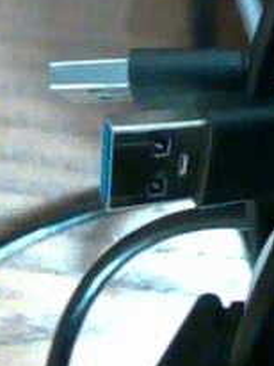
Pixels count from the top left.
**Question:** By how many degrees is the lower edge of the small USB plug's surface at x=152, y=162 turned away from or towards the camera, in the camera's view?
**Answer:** away from the camera by 30°

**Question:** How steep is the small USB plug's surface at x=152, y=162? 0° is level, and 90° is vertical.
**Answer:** 29°

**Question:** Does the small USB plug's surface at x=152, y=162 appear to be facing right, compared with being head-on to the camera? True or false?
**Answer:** true

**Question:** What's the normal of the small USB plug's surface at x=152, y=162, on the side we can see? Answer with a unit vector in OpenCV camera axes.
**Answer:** x=0.23, y=0.51, z=-0.83

